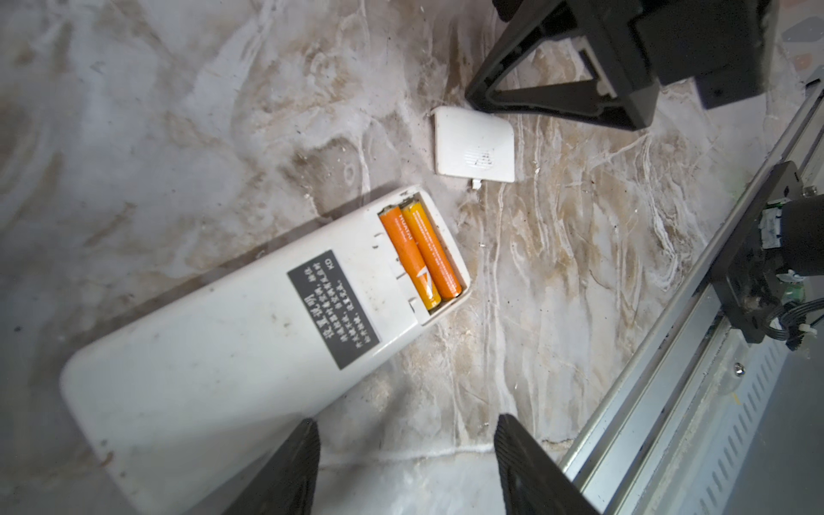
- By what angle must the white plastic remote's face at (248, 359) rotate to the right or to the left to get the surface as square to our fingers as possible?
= Turn it left by 24 deg.
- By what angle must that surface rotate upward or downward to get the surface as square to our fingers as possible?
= Turn it down by 33 deg.
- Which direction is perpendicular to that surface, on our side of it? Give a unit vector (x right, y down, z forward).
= (0.37, -0.15, -0.92)
